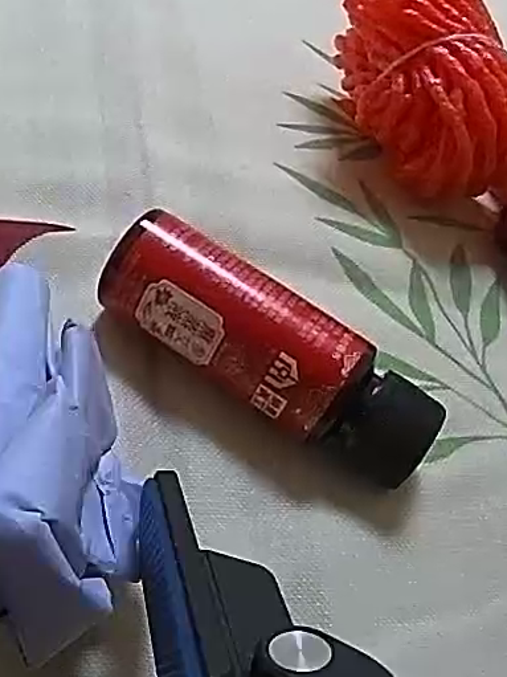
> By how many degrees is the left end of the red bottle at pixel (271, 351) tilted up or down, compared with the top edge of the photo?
35° up
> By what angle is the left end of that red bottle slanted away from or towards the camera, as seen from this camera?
3° away
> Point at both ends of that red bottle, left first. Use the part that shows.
(118, 244) and (422, 459)
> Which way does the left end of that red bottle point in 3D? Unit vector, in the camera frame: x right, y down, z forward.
[-0.82, -0.57, 0.08]
